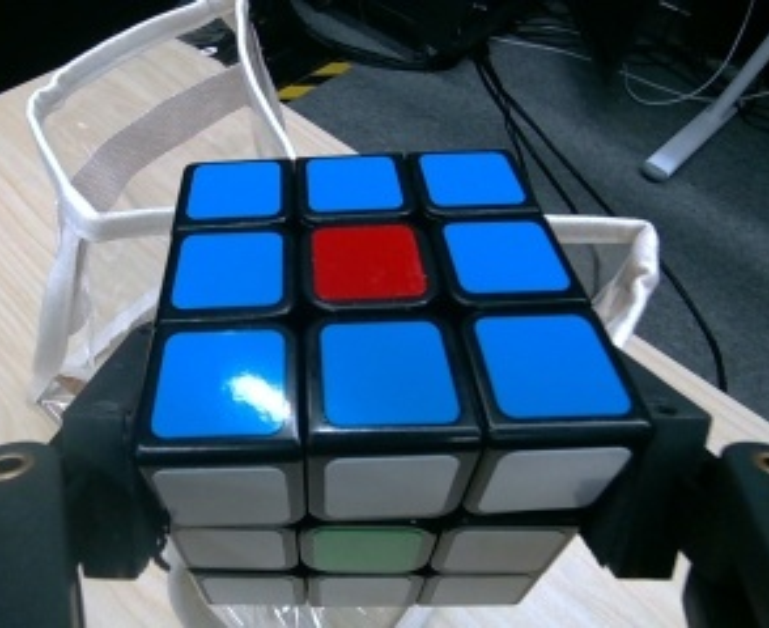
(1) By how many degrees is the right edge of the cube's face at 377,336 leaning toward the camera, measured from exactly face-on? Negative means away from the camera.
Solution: -5
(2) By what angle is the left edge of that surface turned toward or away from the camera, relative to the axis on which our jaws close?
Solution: away by 2 degrees
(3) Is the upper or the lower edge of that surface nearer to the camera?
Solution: lower
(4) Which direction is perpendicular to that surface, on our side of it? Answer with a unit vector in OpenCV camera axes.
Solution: (0.07, -0.63, -0.77)
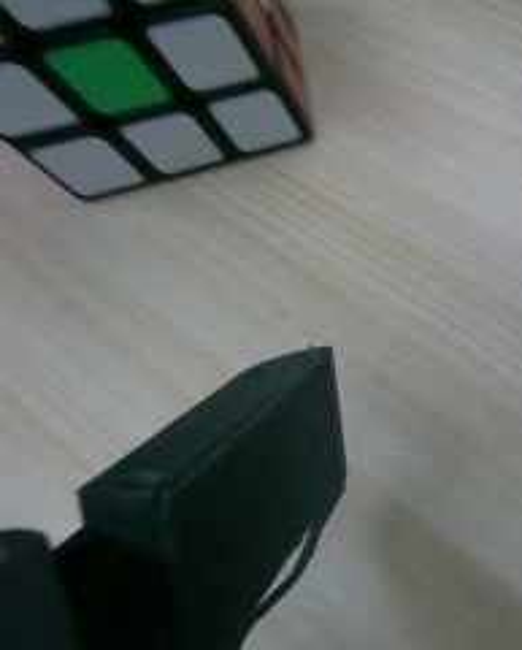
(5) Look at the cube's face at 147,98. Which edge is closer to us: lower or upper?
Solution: upper
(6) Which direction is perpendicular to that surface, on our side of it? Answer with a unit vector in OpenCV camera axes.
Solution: (0.08, 0.84, -0.54)
